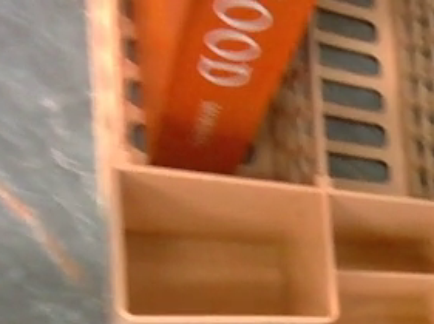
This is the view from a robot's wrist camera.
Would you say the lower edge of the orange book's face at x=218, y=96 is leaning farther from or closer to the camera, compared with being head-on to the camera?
farther from the camera
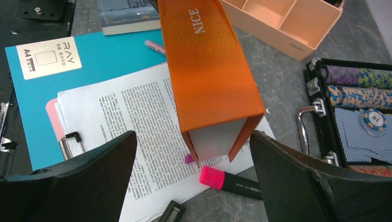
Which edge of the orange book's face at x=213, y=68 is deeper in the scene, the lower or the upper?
the upper edge
